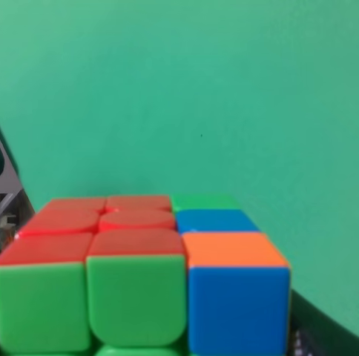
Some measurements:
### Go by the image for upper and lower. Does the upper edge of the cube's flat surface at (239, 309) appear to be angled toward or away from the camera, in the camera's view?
toward

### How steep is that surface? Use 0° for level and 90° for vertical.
33°

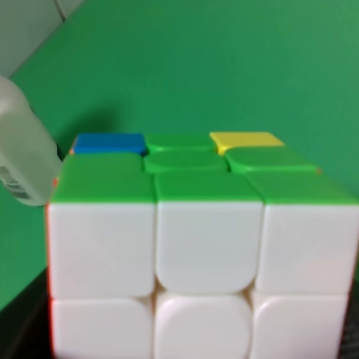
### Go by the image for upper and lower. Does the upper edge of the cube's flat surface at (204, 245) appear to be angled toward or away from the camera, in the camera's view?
toward

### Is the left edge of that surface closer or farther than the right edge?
closer

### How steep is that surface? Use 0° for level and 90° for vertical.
54°

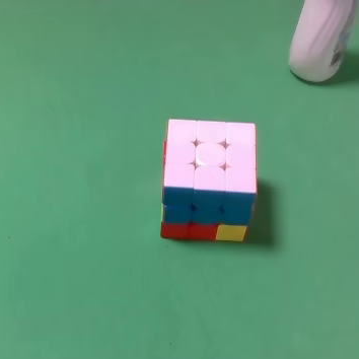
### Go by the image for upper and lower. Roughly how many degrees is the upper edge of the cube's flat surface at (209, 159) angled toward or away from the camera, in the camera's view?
away by 40°

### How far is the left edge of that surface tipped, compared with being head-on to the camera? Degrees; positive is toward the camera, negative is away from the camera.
8

